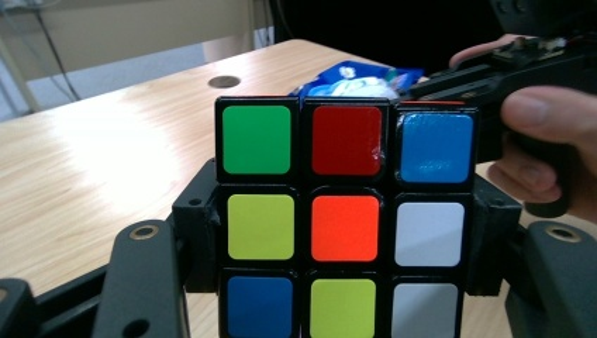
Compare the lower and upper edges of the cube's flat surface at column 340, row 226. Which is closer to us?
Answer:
The upper edge
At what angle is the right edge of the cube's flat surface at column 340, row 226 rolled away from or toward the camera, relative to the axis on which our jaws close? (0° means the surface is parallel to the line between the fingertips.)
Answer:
2 degrees toward the camera
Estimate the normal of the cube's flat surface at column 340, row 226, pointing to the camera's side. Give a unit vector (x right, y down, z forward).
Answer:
(-0.03, 0.10, -0.99)
